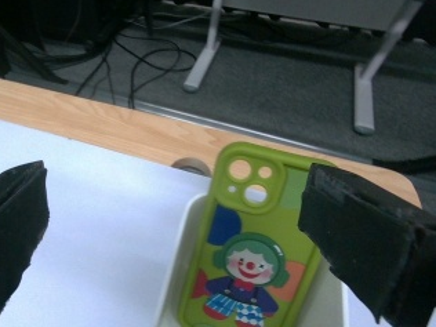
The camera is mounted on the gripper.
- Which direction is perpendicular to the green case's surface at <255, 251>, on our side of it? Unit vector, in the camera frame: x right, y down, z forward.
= (-0.06, 0.27, -0.96)
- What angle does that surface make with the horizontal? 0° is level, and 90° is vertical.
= 57°
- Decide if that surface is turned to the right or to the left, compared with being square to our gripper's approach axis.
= To the left
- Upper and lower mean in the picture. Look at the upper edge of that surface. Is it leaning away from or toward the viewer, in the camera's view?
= Toward the viewer
